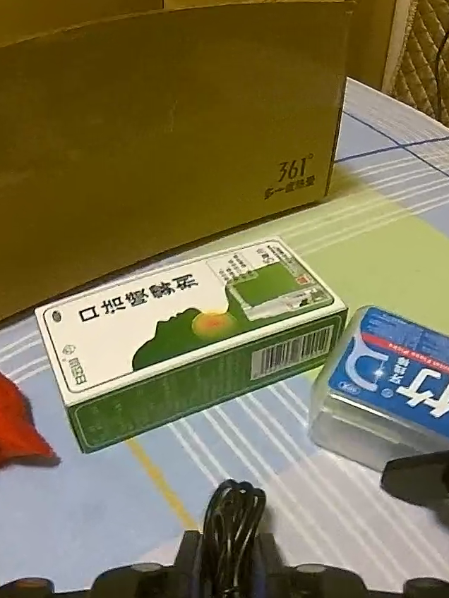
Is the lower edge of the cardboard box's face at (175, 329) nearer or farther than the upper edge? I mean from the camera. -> nearer
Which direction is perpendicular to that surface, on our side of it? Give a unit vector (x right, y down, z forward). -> [0.01, -0.75, -0.66]
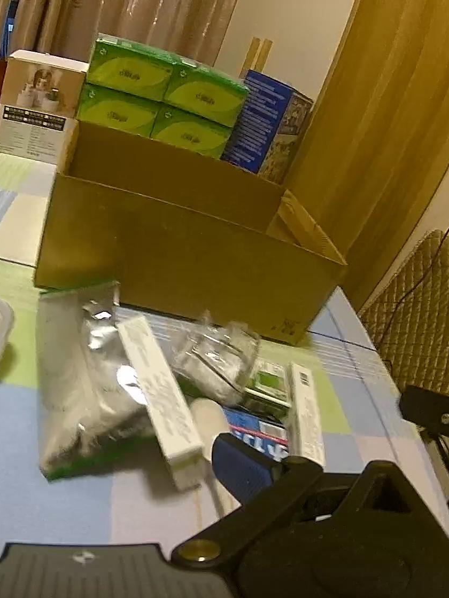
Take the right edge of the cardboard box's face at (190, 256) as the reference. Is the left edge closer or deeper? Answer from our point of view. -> closer
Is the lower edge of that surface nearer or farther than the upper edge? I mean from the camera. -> farther
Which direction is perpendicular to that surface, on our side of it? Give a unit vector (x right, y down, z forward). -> [0.20, 0.65, -0.73]
